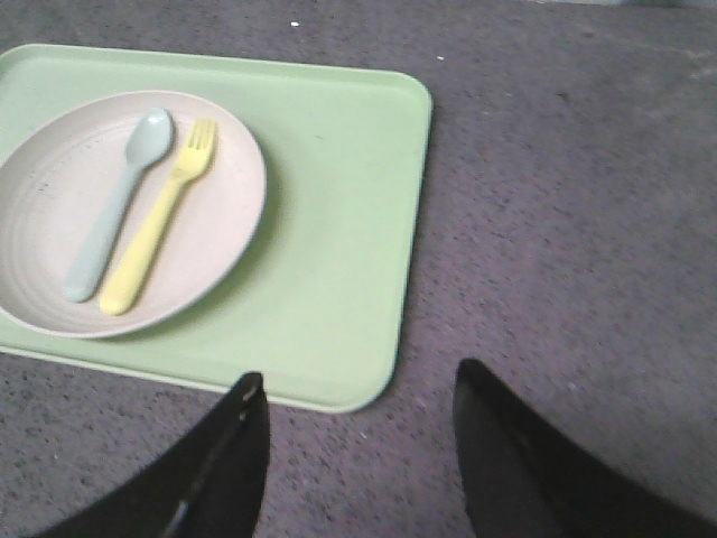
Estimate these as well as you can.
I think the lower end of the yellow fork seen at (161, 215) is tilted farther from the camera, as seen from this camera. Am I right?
No.
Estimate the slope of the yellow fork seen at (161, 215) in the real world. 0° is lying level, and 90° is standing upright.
3°.
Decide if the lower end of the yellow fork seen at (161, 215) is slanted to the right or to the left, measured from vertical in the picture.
To the left.
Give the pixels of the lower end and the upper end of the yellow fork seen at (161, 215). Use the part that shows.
(106, 313) and (213, 121)
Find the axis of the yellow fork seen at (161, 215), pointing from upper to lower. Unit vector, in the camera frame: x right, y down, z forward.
x=-0.25, y=0.84, z=-0.49
